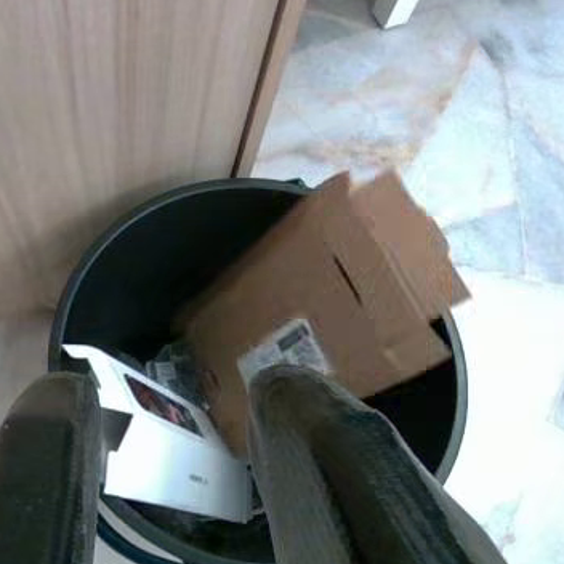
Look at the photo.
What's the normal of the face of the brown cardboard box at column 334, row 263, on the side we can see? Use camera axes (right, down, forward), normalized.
(-0.58, 0.24, -0.78)

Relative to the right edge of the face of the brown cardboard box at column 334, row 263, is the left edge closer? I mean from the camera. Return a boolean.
False

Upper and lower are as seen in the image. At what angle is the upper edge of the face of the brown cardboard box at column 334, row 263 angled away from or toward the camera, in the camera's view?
15 deg toward the camera.

